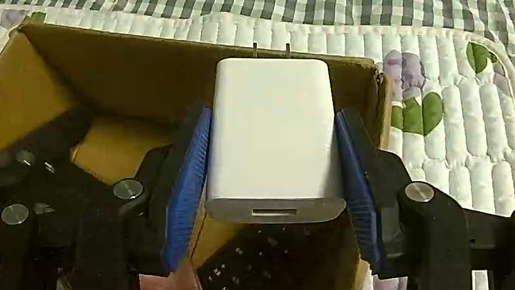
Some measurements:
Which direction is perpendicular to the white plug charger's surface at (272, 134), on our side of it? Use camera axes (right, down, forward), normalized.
x=-0.01, y=-0.40, z=-0.91

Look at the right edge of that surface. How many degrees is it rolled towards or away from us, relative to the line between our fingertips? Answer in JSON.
{"direction": "away", "degrees": 1}

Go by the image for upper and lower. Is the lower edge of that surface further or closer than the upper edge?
closer

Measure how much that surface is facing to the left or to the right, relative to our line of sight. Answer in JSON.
{"direction": "right", "degrees": 2}

